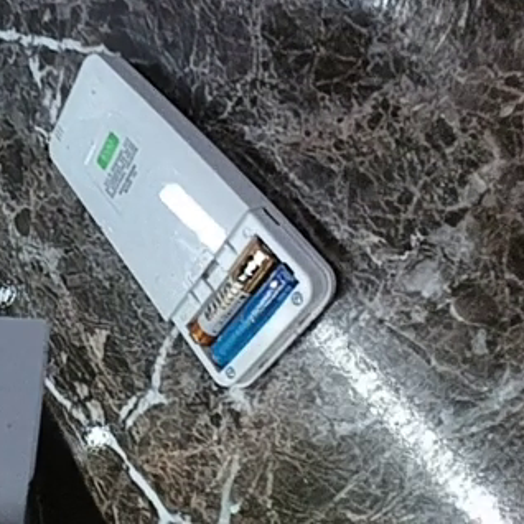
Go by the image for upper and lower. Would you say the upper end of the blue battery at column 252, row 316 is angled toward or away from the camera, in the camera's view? Toward the camera
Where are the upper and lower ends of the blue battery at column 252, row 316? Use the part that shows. column 290, row 270 and column 213, row 361
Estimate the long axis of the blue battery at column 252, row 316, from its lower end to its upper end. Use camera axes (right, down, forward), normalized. [0.55, -0.70, -0.45]
